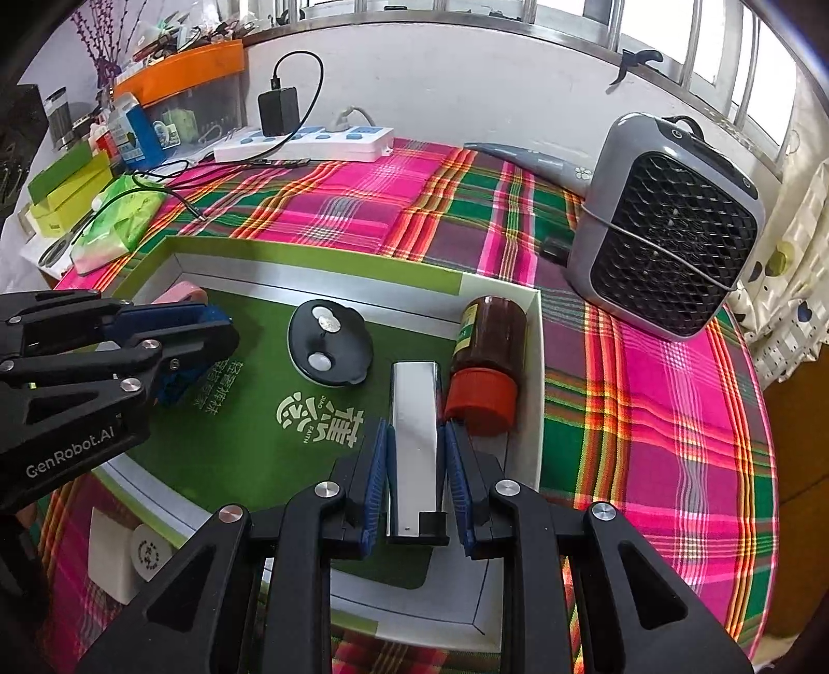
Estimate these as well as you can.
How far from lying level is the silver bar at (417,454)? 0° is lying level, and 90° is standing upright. 0 degrees
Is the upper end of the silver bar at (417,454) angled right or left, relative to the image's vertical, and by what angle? 1 degree right
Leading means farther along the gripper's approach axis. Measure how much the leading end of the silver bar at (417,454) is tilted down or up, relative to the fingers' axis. 38 degrees up
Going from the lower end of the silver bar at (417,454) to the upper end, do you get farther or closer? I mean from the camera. farther
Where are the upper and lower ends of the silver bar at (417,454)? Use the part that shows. (418,361) and (415,546)
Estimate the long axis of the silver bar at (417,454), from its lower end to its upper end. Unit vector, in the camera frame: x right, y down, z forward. x=0.02, y=-0.78, z=0.63
